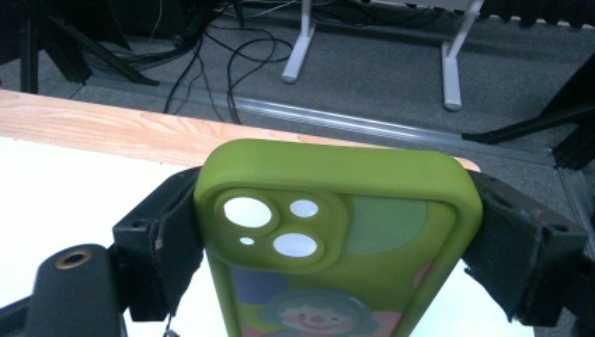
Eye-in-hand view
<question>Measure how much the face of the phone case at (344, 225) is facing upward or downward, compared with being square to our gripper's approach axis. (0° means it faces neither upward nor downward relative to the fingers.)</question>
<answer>18° downward</answer>
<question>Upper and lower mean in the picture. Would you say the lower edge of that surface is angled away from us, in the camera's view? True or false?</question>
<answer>true</answer>
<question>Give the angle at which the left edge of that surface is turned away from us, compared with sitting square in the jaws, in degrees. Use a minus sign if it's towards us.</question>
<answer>3</answer>
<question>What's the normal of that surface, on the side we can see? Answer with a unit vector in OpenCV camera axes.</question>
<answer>x=-0.04, y=0.58, z=-0.81</answer>
